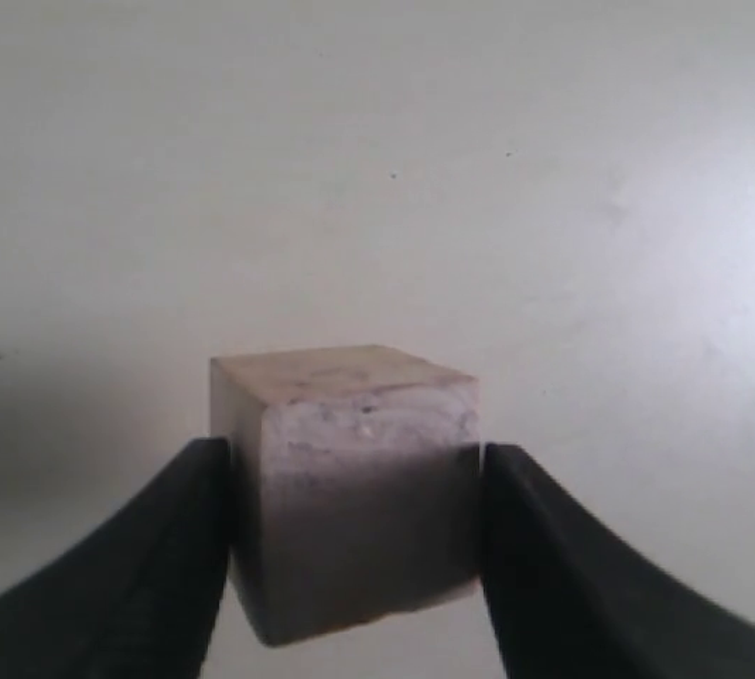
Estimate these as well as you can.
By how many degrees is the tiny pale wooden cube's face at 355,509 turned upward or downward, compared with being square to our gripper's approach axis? 16 degrees upward
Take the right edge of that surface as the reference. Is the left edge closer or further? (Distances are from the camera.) closer
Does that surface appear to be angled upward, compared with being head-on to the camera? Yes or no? no
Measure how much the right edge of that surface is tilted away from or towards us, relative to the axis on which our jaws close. 20 degrees away from us
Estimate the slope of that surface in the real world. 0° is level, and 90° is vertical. 5 degrees
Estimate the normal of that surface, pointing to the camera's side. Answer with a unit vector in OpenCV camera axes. (0.37, 0.11, -0.92)
